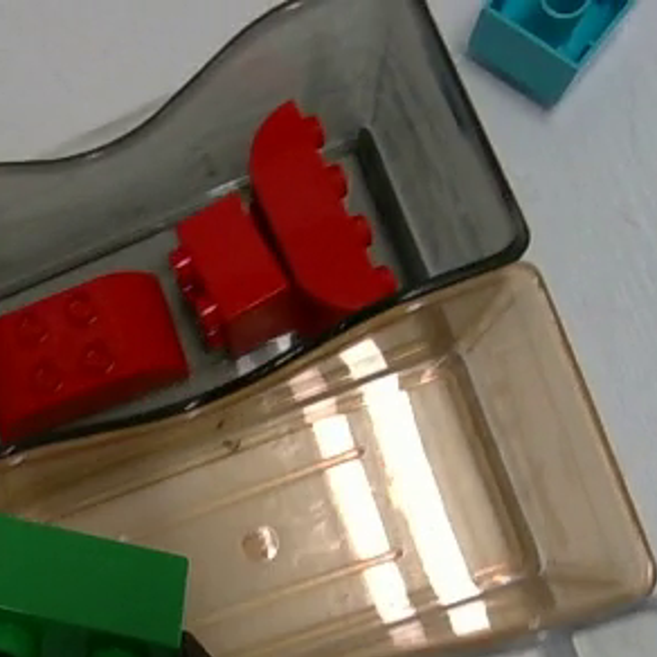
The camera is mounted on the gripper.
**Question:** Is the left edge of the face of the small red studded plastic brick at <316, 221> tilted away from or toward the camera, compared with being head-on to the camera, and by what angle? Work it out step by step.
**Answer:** Normal (right, down, forward): x=0.10, y=-0.32, z=-0.94
Result: toward by 5°

